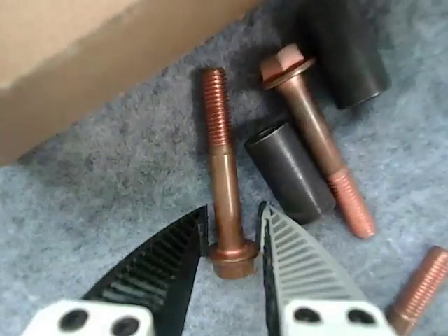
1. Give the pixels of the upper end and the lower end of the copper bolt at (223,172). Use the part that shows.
(211,67) and (235,278)
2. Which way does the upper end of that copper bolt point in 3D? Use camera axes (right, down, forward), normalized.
x=-0.11, y=-0.99, z=-0.09
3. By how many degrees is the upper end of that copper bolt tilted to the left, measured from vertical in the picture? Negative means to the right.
6
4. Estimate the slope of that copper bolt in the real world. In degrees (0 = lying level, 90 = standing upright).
7 degrees
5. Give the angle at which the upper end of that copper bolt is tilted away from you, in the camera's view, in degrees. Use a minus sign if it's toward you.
-7
